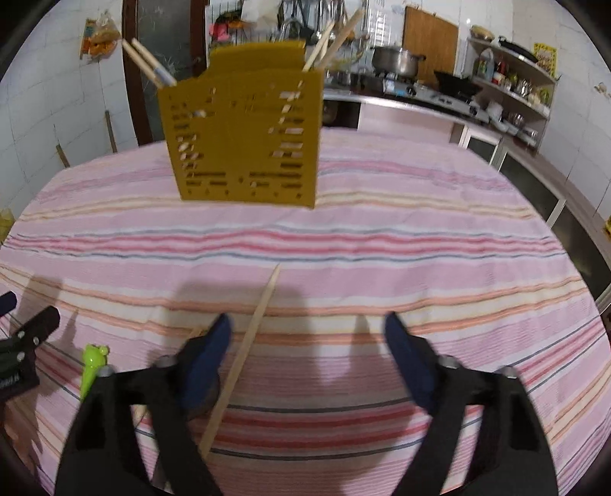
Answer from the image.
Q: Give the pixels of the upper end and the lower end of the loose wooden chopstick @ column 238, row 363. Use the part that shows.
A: column 280, row 266 and column 201, row 458
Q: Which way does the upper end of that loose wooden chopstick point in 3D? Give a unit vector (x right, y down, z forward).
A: (0.26, -0.70, 0.67)
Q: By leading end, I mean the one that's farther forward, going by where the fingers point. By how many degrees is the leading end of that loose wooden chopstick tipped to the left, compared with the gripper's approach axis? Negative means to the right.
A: -18
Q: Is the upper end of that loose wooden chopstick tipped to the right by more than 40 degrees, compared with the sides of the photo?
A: No.
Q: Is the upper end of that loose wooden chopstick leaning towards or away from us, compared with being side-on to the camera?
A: Away from us.
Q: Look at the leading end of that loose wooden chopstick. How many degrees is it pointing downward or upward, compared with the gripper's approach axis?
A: Upward by 32 degrees.
